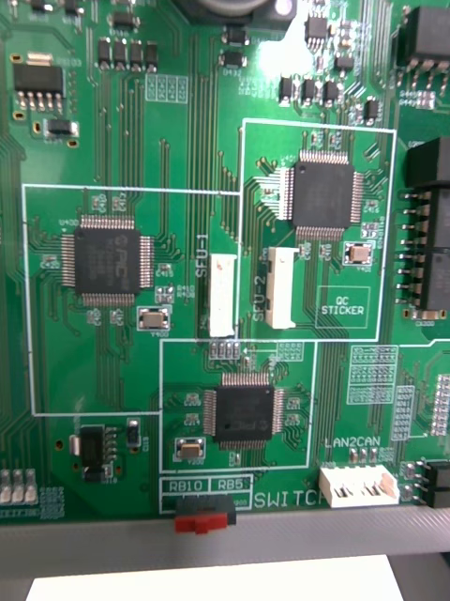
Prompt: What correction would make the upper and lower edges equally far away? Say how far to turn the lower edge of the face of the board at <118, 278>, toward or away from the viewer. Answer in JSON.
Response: {"turn": "toward", "degrees": 5}

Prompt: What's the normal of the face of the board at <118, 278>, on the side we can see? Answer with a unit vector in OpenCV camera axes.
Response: [0.12, 0.14, -0.98]

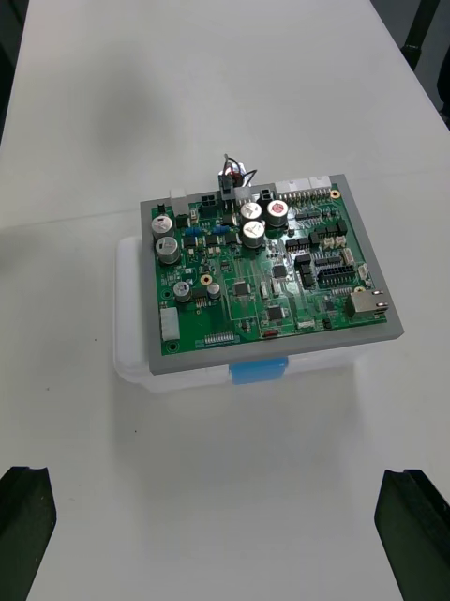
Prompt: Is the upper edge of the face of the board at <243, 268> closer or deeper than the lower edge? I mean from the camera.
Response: deeper

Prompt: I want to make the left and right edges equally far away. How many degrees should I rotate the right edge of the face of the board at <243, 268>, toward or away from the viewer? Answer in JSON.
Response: {"turn": "none", "degrees": 0}

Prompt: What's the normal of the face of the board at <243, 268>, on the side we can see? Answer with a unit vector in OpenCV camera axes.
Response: [-0.04, -0.43, -0.90]

